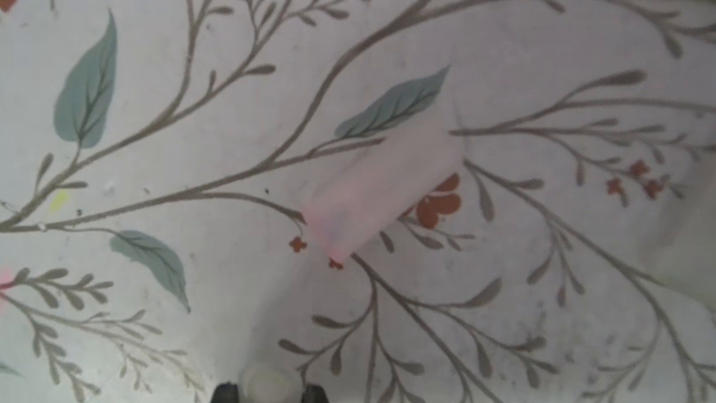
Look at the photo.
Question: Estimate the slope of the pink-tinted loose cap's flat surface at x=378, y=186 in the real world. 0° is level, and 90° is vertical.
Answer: 1°

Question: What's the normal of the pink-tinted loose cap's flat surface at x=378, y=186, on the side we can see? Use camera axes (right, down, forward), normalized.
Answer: (0.14, 0.17, -0.98)

